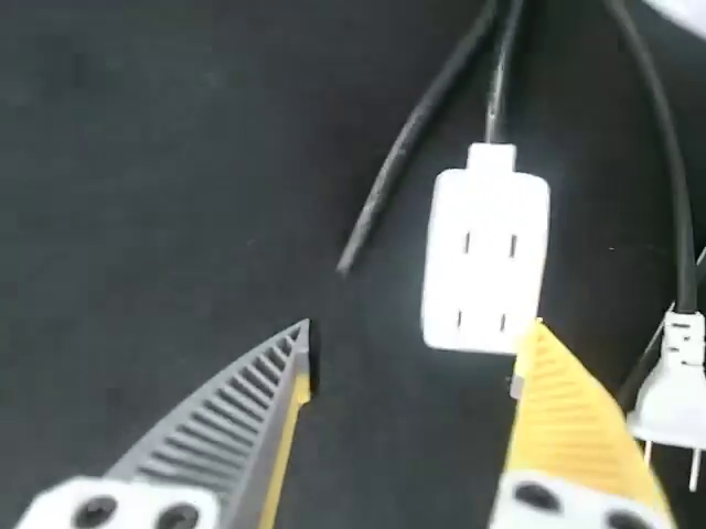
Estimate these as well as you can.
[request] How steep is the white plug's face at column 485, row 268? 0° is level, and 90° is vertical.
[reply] 6°.
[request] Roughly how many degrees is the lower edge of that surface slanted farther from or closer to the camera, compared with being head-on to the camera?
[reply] 8° farther.
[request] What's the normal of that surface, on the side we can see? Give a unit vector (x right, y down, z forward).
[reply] [-0.14, 0.14, -0.98]
